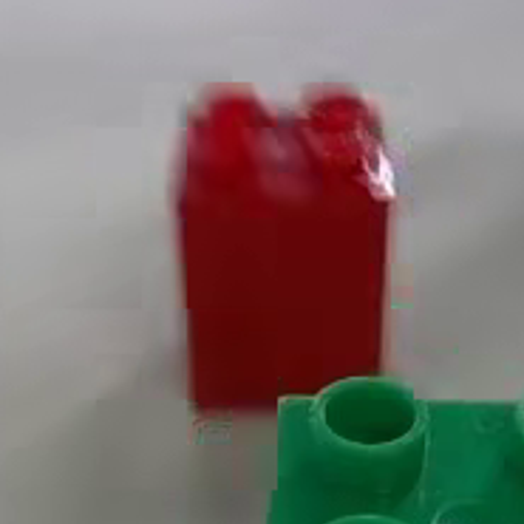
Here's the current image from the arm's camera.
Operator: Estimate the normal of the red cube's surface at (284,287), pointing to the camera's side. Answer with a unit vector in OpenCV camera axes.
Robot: (0.00, 0.40, -0.92)
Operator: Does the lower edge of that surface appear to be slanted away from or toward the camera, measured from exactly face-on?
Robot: Away from the camera
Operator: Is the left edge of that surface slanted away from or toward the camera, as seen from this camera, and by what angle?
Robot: Toward the camera by 1 degree
